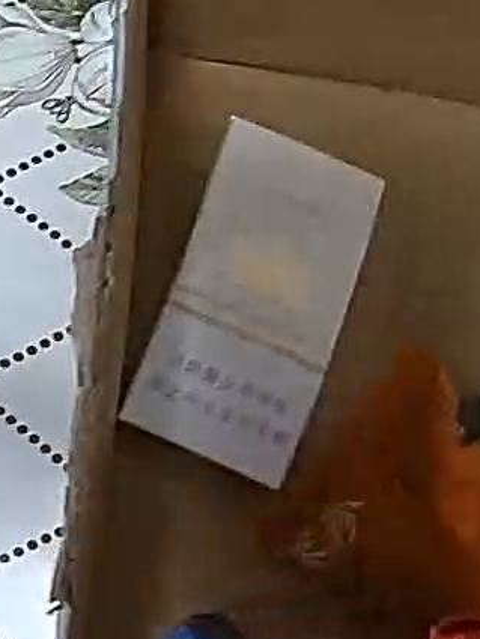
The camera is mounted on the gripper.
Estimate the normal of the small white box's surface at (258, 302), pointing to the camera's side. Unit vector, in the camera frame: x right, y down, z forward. (0.20, -0.16, -0.97)
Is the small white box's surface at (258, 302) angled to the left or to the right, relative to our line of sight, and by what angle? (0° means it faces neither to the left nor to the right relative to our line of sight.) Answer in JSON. {"direction": "right", "degrees": 13}
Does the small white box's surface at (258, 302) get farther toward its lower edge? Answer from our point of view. Nope.
